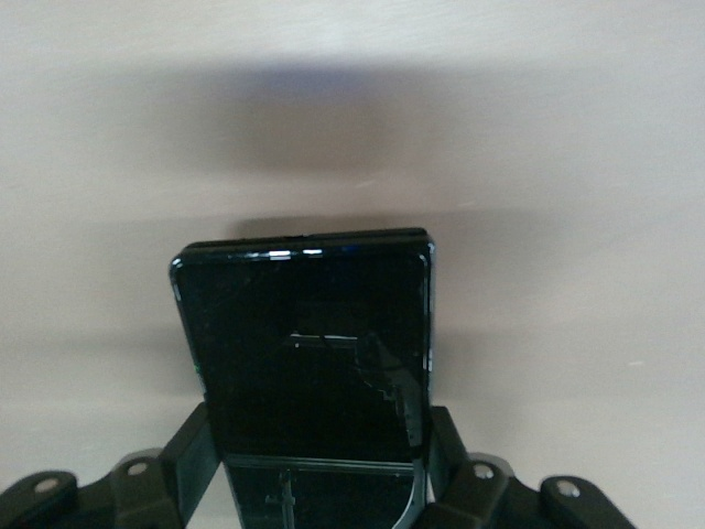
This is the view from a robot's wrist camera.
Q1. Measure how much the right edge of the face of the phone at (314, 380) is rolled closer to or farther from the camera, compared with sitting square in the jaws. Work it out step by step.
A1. Normal (right, down, forward): [-0.04, 0.38, -0.93]
Line between the fingertips: [1.00, -0.01, 0.00]
Result: 3 degrees closer

